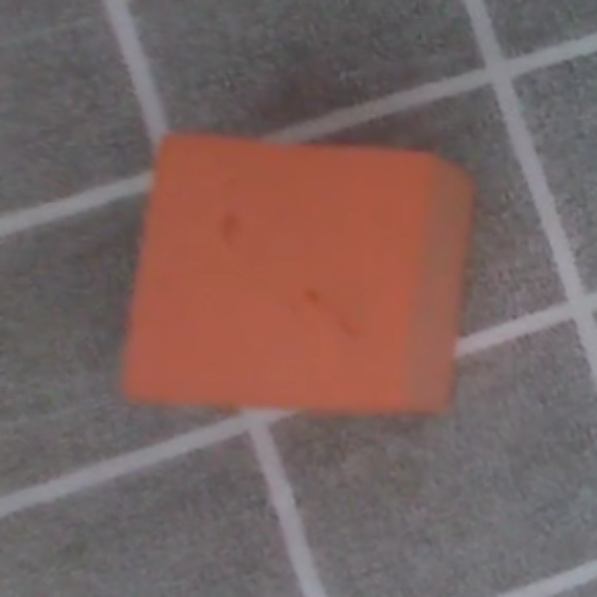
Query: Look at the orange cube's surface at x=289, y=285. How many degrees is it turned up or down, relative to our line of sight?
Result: up by 1°
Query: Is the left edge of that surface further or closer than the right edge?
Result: further
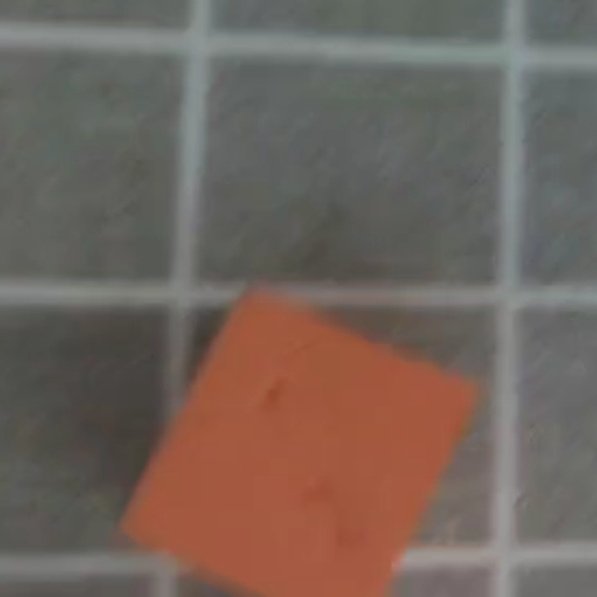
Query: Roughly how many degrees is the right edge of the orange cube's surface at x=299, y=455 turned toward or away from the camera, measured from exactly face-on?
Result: away from the camera by 2°
